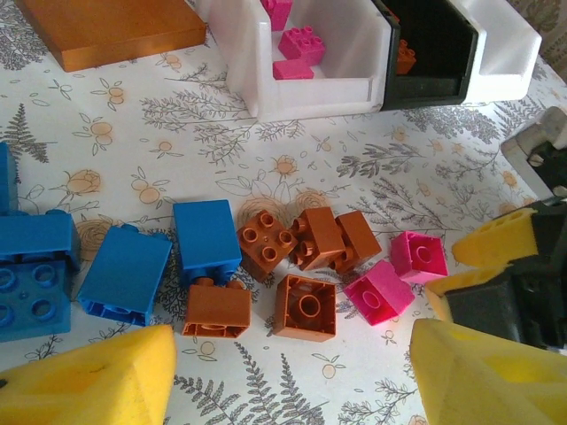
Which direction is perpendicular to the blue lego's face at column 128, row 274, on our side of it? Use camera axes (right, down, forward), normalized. (0.32, -0.48, -0.82)
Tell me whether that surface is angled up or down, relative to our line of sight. Up
